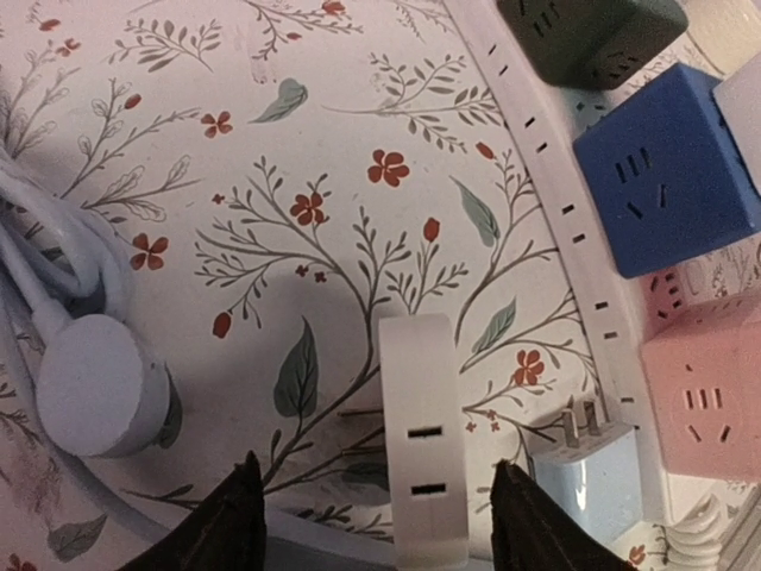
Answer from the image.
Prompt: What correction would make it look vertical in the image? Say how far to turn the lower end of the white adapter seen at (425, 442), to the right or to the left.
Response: turn it to the left by 4°

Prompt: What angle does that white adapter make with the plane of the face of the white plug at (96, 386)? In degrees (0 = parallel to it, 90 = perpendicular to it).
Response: 9°

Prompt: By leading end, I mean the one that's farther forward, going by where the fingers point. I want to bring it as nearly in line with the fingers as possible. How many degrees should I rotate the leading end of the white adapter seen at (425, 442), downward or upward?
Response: turn it downward by 52°

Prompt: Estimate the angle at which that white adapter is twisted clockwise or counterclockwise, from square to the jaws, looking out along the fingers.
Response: counterclockwise by 5°

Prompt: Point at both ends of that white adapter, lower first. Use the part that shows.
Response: (433, 570) and (415, 315)

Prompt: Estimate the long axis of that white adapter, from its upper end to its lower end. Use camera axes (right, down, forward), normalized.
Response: x=0.08, y=0.98, z=-0.20

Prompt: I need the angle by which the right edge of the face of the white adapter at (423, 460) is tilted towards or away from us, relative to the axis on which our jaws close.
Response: 0°

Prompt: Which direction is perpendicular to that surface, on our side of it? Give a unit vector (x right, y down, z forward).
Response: x=-0.01, y=-0.19, z=-0.98

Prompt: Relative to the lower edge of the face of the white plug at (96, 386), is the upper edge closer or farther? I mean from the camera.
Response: farther

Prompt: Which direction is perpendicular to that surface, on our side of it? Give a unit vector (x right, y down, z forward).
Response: x=0.06, y=-0.36, z=-0.93

